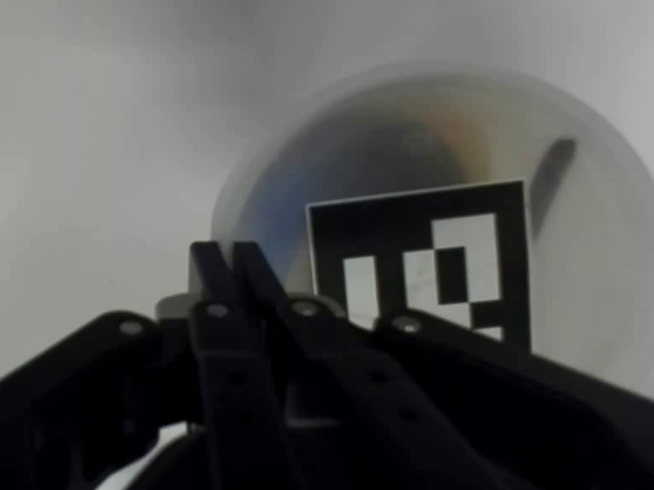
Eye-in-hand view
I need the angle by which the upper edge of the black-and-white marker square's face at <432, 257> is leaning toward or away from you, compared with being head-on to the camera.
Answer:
Toward me by 14 degrees
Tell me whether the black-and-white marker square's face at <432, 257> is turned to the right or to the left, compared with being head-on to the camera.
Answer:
To the right
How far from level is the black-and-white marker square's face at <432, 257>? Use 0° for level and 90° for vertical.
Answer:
13 degrees
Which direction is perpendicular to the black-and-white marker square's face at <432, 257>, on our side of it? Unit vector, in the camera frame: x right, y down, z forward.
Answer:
(0.39, 0.19, -0.90)
